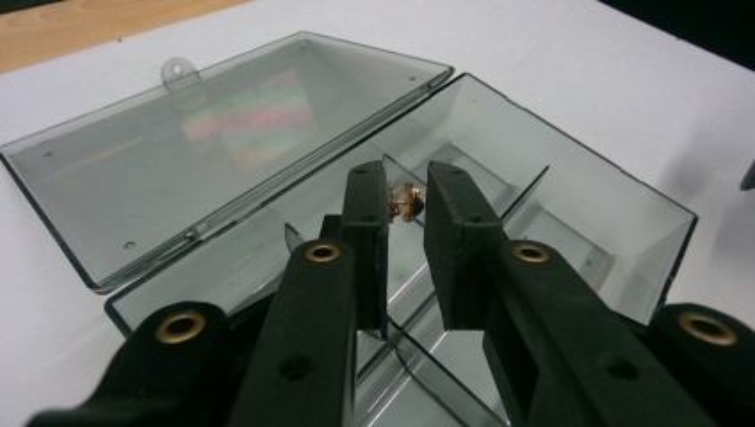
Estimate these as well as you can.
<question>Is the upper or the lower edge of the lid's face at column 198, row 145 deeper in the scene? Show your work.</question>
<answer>Normal (right, down, forward): x=0.15, y=-0.59, z=-0.80
Result: the upper edge</answer>
